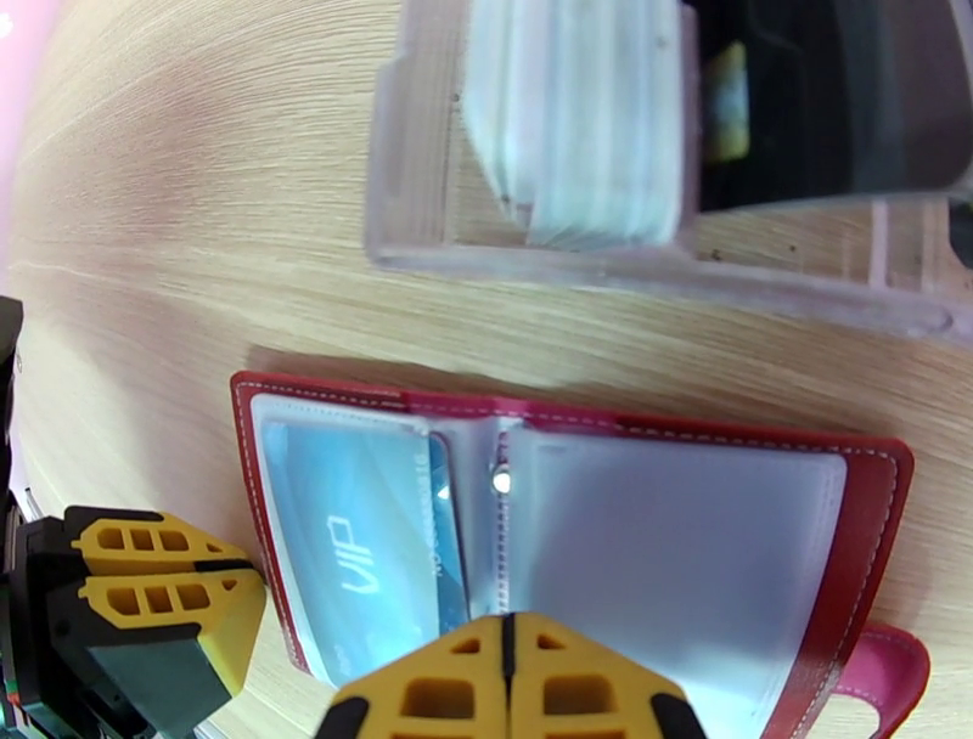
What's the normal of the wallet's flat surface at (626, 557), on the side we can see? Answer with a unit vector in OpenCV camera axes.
(-0.39, 0.15, -0.91)
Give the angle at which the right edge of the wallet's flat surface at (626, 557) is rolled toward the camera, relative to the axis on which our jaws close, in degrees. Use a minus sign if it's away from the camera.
21
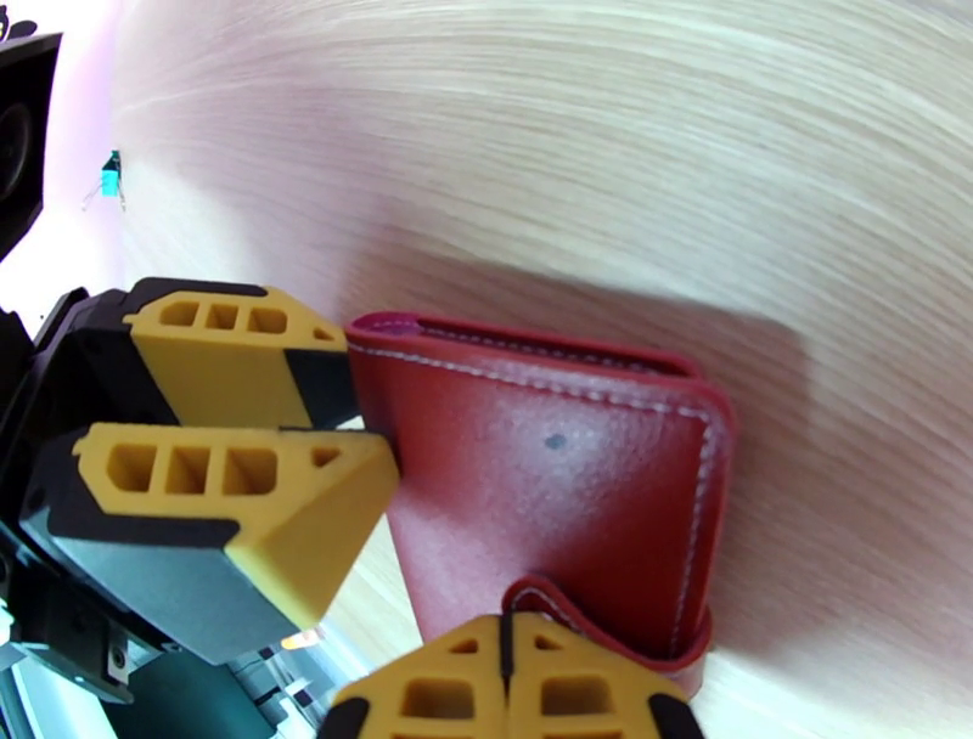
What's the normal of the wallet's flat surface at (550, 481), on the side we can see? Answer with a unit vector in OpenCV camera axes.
(-0.64, 0.31, -0.70)
